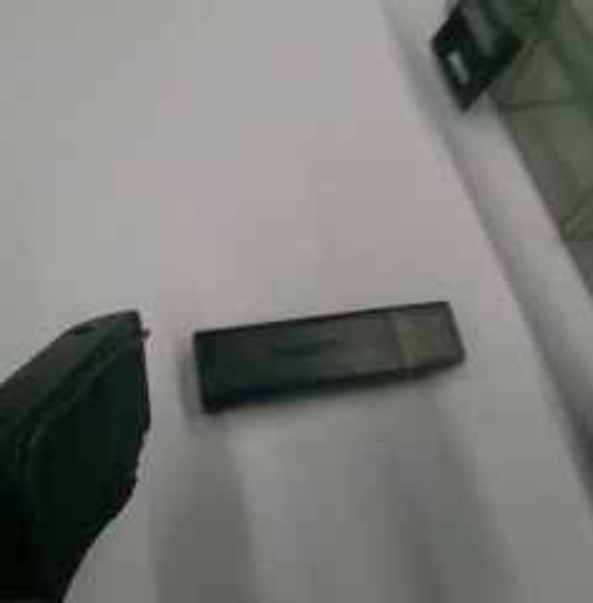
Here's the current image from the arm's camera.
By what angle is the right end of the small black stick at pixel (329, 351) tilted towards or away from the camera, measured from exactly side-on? away by 13°
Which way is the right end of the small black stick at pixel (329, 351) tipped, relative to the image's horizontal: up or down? up
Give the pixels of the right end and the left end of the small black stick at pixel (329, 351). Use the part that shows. (460, 332) and (196, 371)
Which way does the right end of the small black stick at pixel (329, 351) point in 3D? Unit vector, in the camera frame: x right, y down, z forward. x=0.98, y=-0.12, z=0.17
